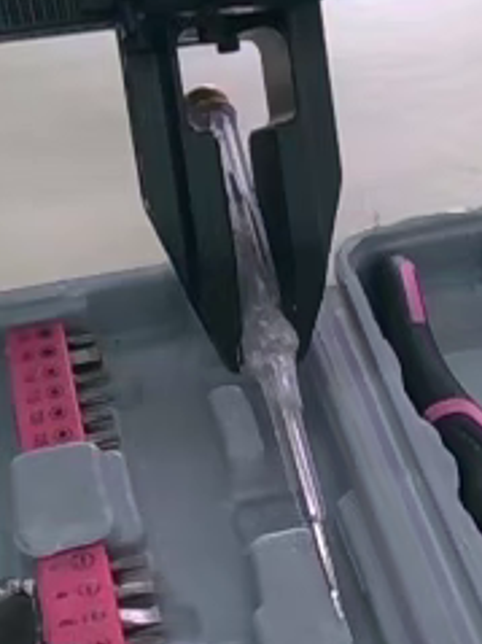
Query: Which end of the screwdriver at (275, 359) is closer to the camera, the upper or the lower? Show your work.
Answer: Ends: lower (335, 617); upper (212, 84)
Axis, upper to lower (right, down, forward): [0.22, 0.96, -0.20]
Result: The lower end
